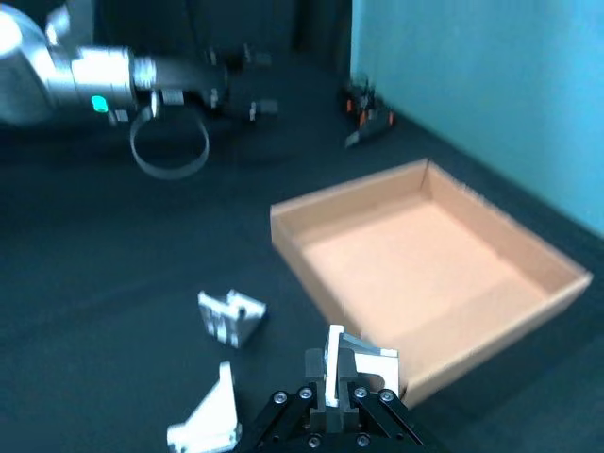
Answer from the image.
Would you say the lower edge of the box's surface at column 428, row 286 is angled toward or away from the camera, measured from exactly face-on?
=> toward
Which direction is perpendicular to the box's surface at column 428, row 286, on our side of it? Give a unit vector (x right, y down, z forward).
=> x=0.04, y=-0.74, z=-0.67
